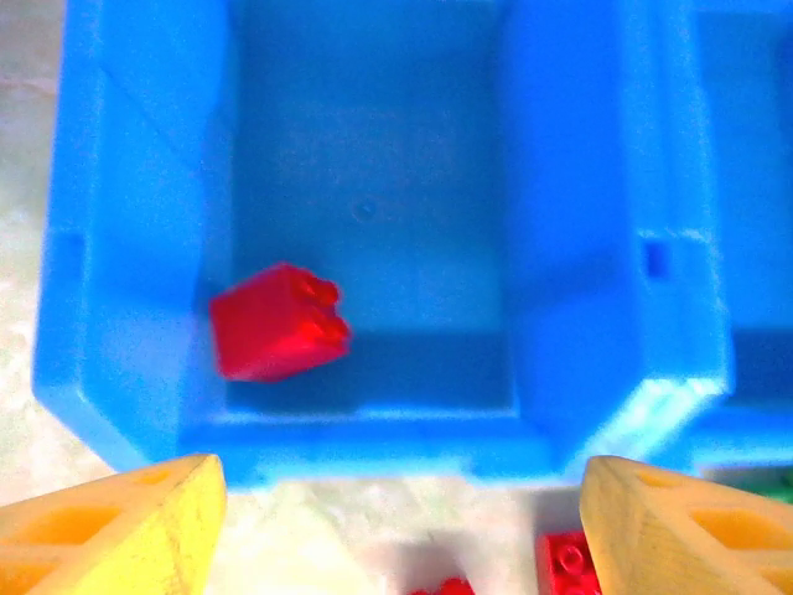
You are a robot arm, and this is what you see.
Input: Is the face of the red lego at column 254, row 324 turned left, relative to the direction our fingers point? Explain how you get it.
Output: Normal (right, down, forward): [-0.40, -0.10, -0.91]
Fingers: [0.02, -0.49, 0.87]
Result: yes
